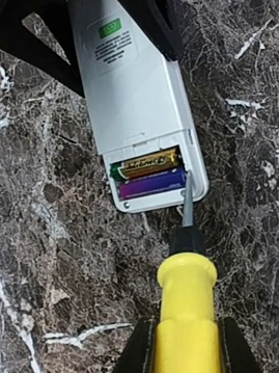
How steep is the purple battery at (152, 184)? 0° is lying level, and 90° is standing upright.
42°
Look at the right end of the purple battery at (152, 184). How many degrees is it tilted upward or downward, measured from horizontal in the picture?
upward by 13°
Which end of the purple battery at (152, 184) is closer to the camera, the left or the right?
the right end
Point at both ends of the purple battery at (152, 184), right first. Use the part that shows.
(186, 177) and (118, 192)
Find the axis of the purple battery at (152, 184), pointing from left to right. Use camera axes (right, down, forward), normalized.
(0.82, -0.18, -0.54)
